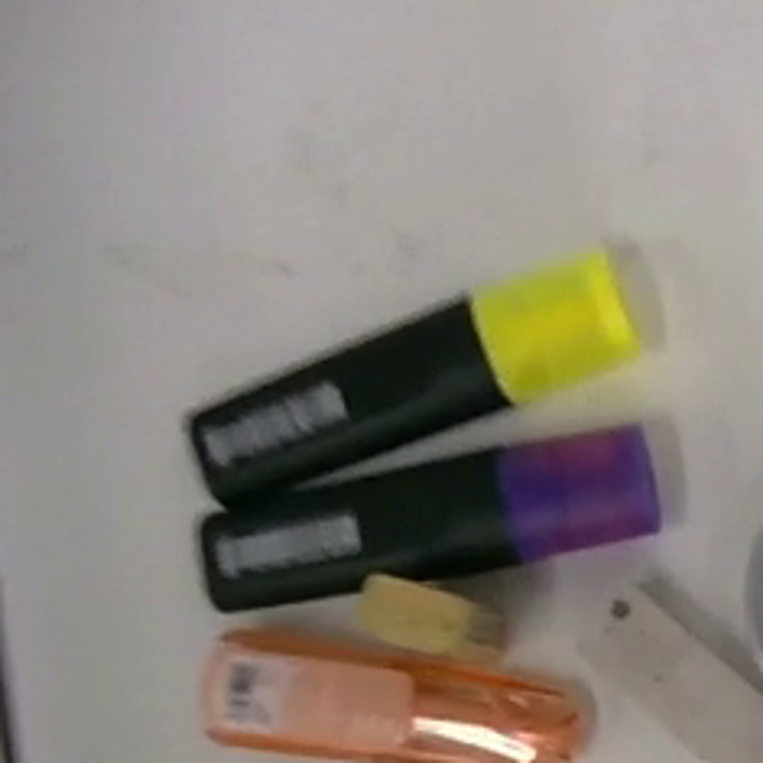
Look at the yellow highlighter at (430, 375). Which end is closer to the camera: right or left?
The right end

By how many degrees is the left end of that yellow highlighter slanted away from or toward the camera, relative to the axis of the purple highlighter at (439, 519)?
Toward the camera by 4°

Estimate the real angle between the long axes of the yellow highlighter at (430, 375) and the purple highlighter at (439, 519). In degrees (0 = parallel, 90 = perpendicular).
10°

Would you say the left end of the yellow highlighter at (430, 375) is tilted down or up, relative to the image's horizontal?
Down

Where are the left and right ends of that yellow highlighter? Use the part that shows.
(196, 467) and (649, 290)

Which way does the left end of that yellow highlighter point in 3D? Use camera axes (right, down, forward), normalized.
(-0.88, 0.38, 0.28)

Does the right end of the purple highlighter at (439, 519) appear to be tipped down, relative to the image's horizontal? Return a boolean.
False

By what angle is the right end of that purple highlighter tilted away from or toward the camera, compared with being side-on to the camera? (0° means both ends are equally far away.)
Toward the camera by 19°

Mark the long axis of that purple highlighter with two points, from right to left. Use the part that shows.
(659, 478) and (199, 564)

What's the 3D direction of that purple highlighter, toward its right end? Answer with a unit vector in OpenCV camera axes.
(0.92, -0.21, -0.34)

